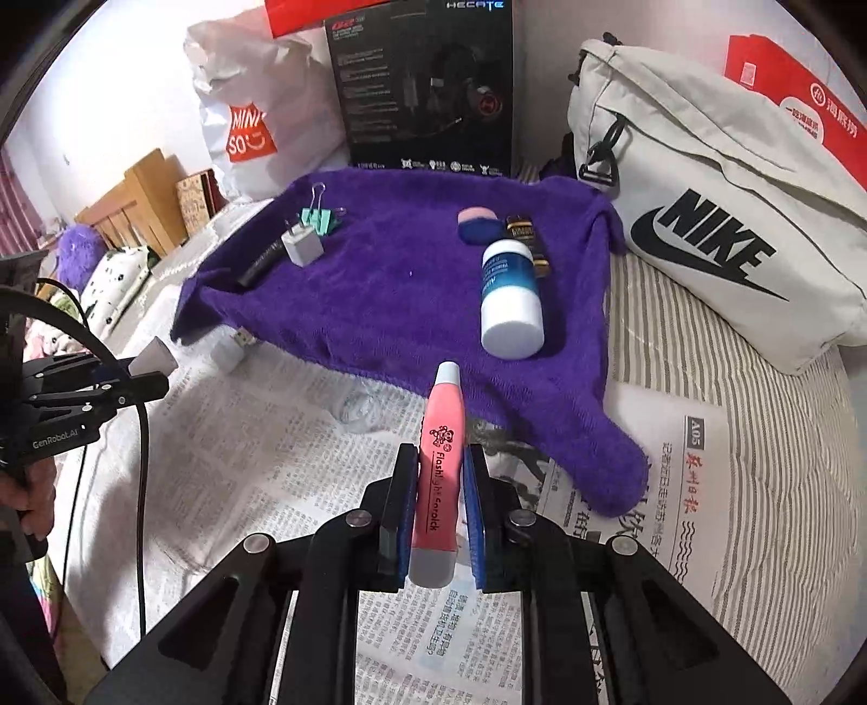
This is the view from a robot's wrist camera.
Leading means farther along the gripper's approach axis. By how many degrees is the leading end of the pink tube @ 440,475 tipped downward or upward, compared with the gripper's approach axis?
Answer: up by 44°
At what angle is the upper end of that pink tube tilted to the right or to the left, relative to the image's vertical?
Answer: right by 4°
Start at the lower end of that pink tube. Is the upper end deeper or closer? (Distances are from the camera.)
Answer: deeper
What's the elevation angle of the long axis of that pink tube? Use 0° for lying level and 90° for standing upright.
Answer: 2°
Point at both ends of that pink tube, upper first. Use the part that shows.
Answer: 448,361 and 432,587
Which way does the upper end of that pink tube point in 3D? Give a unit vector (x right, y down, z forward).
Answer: x=0.08, y=-0.83, z=0.55
